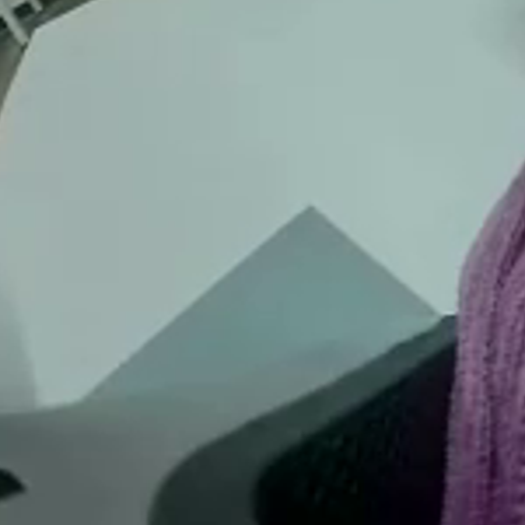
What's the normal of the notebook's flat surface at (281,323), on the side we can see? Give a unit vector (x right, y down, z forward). [-0.48, -0.53, -0.70]
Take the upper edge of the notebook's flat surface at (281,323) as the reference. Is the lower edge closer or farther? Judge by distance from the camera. Closer
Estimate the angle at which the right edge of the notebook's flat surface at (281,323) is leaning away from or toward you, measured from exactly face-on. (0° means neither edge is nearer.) 32 deg toward
